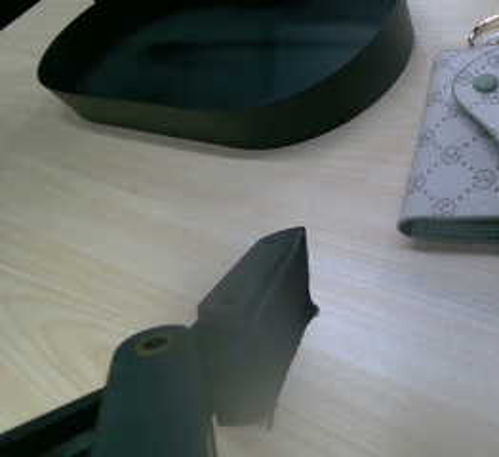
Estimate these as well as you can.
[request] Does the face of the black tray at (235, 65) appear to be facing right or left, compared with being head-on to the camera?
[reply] Left
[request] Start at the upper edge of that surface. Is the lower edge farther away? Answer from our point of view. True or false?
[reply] False
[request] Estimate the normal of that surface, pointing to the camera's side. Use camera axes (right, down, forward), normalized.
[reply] [-0.53, -0.52, -0.68]
